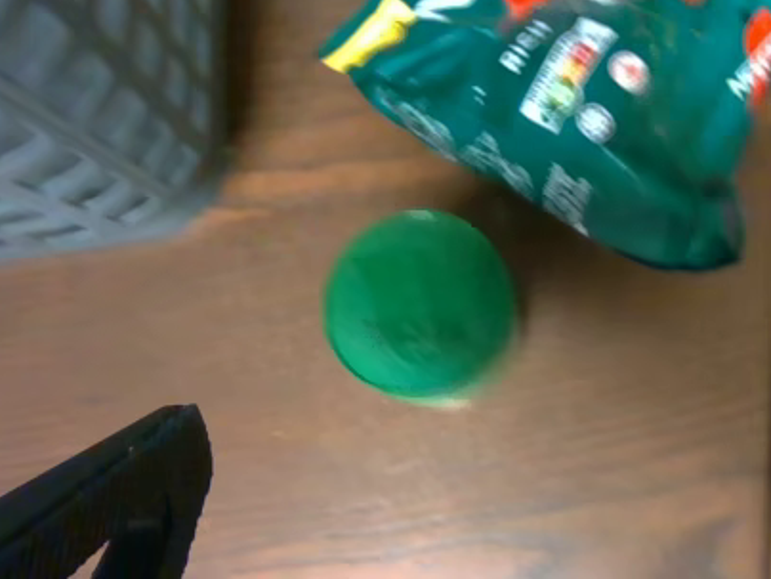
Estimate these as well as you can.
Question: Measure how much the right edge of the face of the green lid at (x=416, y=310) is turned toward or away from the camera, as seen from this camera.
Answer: Toward by 12°

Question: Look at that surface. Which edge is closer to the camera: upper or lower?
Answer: Lower

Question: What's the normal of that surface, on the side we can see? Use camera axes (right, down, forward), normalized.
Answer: x=-0.25, y=-0.23, z=-0.94

